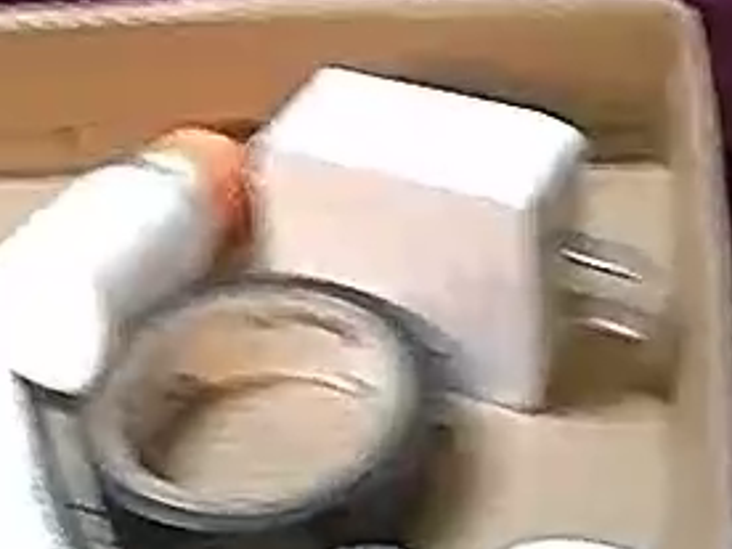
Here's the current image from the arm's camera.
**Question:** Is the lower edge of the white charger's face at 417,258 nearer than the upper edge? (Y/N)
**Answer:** N

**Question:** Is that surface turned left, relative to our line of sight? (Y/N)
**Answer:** Y

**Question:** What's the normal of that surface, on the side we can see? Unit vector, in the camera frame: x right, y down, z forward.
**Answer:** x=-0.46, y=0.51, z=-0.72

